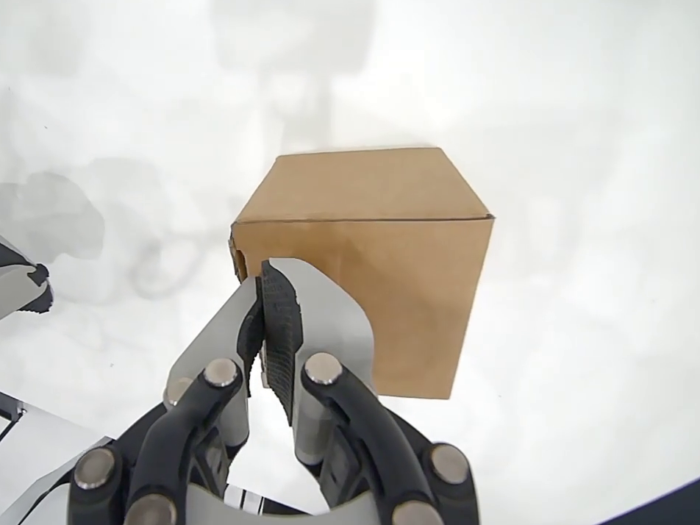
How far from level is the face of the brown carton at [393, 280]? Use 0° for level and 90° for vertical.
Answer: 3 deg.
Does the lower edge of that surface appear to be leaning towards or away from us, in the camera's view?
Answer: Away.
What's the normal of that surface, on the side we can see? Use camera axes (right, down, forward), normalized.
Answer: x=0.02, y=0.50, z=-0.87
